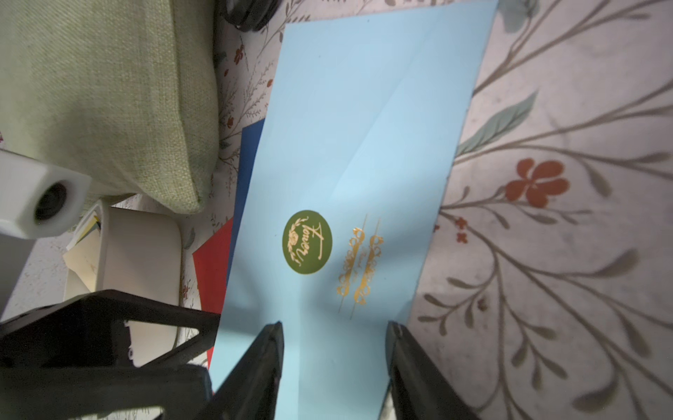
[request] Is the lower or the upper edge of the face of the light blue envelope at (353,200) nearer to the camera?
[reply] Lower.
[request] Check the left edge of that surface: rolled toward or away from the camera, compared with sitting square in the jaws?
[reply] Away.
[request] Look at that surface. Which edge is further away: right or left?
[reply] Left.
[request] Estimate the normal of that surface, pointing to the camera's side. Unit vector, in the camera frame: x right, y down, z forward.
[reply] [-0.57, -0.10, -0.82]
